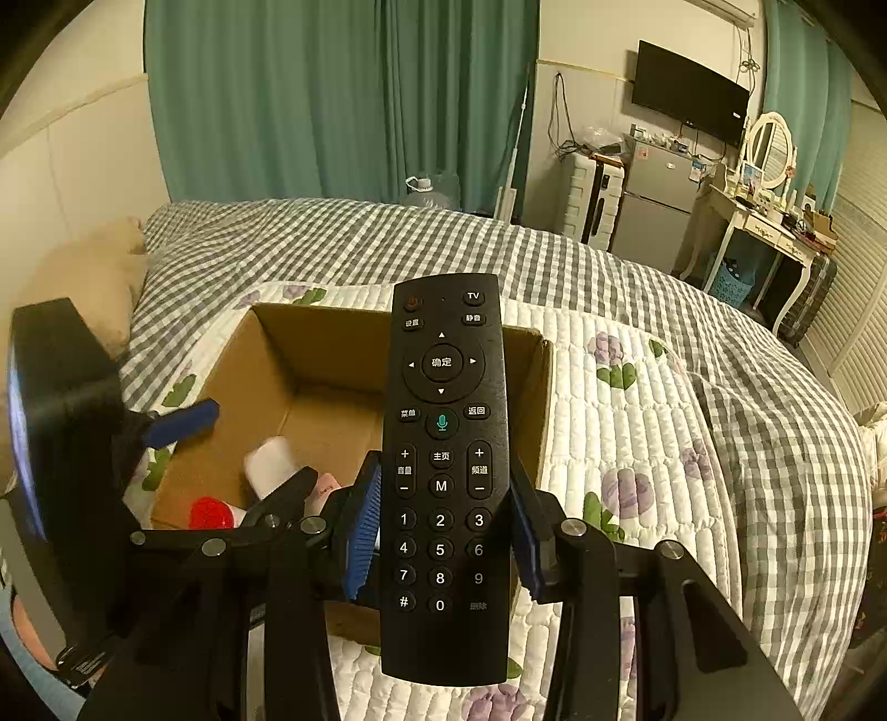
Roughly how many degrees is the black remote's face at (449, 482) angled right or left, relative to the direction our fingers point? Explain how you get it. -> Normal (right, down, forward): (-0.13, -0.40, -0.91)
Fingers: (0.00, -0.22, 0.98)
Result: Left by 10°.
